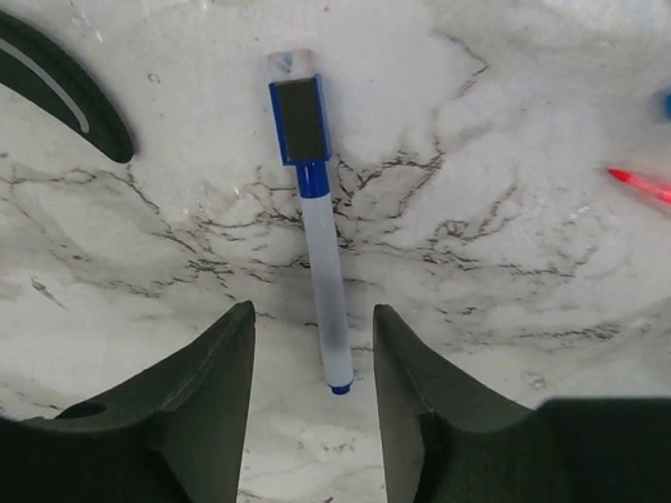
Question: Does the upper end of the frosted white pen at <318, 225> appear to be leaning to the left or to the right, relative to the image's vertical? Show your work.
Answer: Ends: upper <292, 51>; lower <344, 393>
Result: Left.

